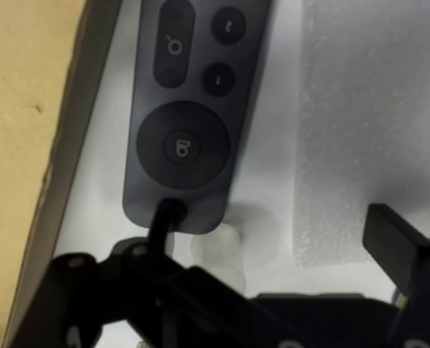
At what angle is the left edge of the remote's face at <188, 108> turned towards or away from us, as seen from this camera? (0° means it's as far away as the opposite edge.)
0°
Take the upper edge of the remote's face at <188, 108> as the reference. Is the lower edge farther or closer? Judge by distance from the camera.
farther
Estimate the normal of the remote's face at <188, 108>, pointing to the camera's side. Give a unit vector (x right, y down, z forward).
x=0.06, y=0.39, z=-0.92
